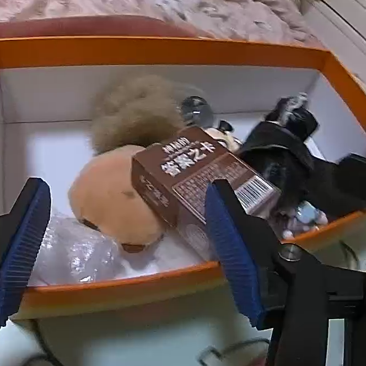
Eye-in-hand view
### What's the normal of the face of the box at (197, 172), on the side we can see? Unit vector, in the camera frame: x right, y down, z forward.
(0.14, -0.60, -0.79)

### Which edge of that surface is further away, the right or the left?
The right edge.

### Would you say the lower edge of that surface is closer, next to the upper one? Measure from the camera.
Yes.

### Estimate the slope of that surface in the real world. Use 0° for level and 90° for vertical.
10 degrees.

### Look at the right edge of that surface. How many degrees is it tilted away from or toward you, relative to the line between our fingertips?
0 degrees.

